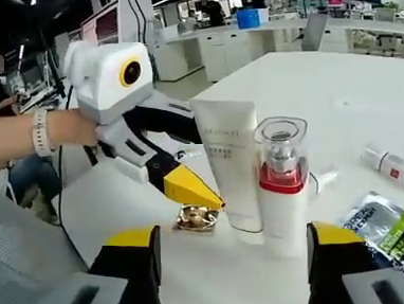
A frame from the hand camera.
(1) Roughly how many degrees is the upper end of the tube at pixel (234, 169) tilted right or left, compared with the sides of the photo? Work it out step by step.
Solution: Ends: upper (219, 93); lower (250, 245)
Result: 11 degrees left
